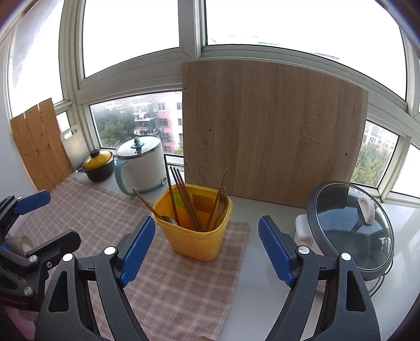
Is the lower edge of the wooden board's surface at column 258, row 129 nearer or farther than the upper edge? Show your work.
Normal (right, down, forward): x=-0.32, y=0.41, z=-0.85
Result: farther
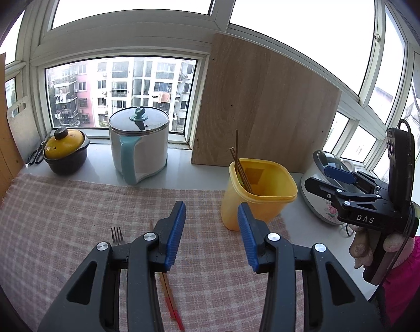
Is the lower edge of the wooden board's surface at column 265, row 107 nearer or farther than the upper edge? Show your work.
Normal (right, down, forward): x=0.16, y=0.52, z=-0.84
Result: farther
